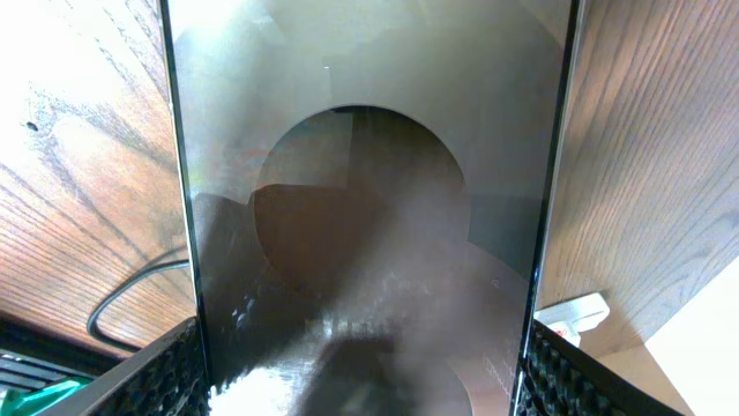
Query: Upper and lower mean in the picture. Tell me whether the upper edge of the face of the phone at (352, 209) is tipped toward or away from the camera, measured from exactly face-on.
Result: Toward
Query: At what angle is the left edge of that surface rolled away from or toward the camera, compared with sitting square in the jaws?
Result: Away by 2 degrees
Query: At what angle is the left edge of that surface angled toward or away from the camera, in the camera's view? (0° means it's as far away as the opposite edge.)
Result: Away by 5 degrees
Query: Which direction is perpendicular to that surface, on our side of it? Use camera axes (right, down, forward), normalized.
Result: x=-0.04, y=0.26, z=-0.97
